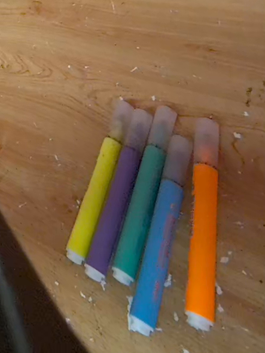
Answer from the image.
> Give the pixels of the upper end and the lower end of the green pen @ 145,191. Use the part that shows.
167,107 and 121,283
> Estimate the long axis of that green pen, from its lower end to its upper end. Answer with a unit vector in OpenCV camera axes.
(0.33, -0.90, 0.28)
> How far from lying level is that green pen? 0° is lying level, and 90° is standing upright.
2°
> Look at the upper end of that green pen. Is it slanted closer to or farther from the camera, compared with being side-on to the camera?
Farther
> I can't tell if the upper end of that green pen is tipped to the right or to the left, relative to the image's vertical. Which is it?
Right
